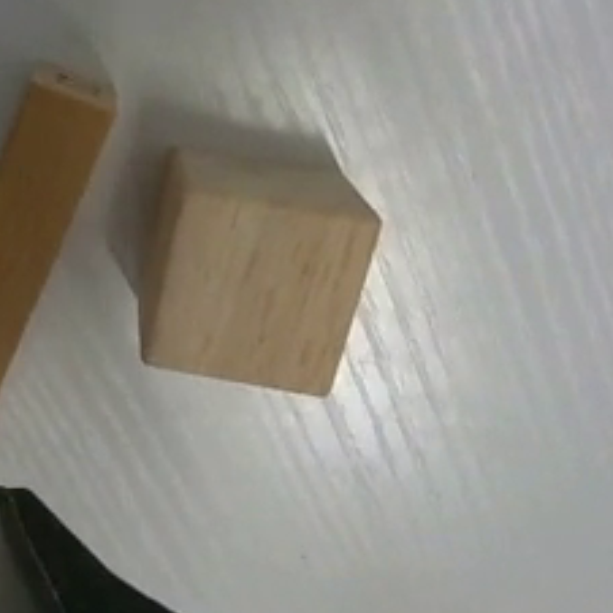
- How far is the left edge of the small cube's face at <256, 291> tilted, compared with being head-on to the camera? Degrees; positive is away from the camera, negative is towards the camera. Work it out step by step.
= Normal (right, down, forward): (0.16, 0.31, -0.94)
Result: -7
